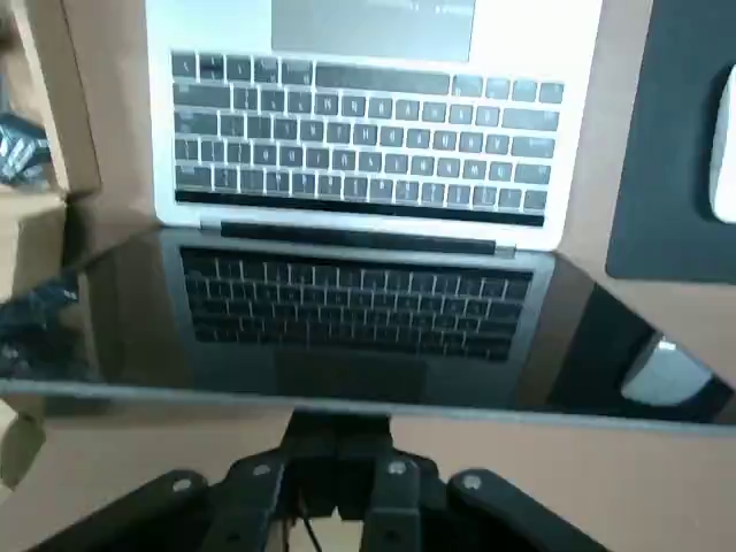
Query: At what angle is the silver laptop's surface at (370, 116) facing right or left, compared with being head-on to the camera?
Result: 0°.
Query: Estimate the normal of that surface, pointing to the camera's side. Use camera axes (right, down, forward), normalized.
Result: (-0.01, 0.24, -0.97)
